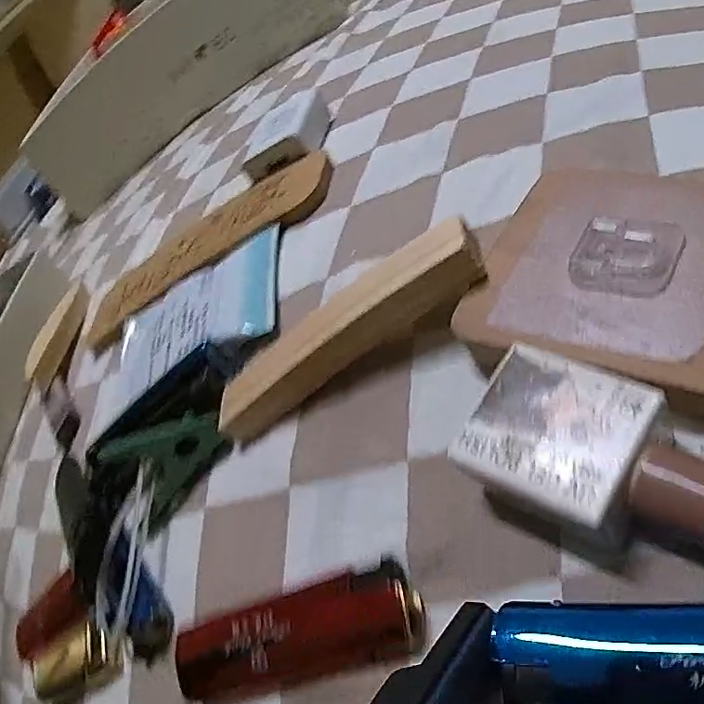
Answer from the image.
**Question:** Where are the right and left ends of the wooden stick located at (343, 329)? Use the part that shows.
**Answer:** (476, 240) and (220, 431)

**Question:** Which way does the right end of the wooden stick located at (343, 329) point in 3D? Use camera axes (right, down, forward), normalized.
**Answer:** x=0.75, y=-0.50, z=-0.43

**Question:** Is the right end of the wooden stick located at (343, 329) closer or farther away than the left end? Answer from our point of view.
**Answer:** closer

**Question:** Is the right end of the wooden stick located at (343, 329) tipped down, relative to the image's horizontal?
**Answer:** nope

